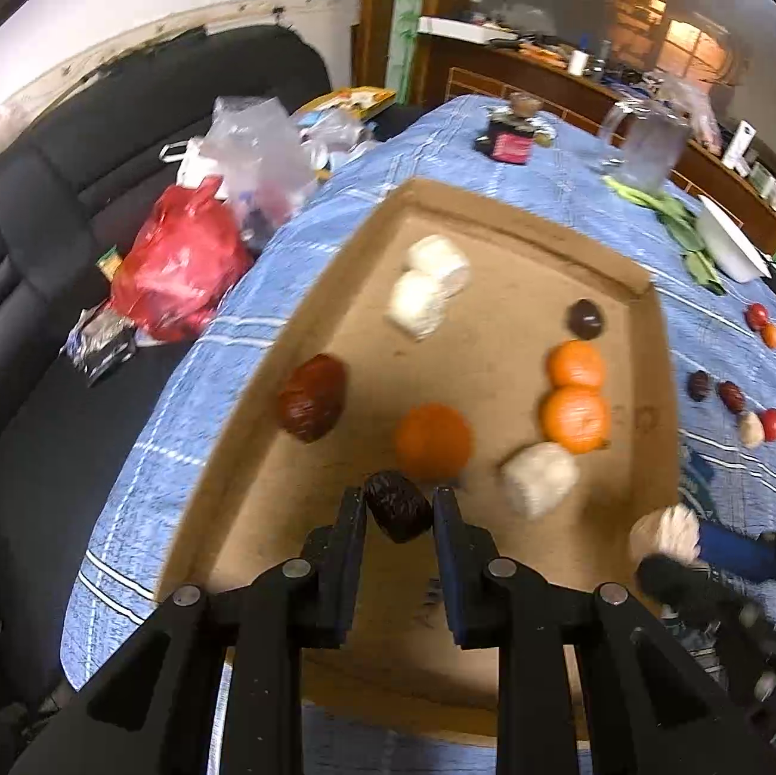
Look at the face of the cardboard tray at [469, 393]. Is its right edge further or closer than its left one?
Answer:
further
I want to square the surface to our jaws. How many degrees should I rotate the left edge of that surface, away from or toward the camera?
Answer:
turn it away from the camera by 6°
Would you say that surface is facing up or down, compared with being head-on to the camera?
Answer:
up
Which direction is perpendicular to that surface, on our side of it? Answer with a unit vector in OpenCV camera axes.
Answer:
[0.09, -0.49, -0.87]
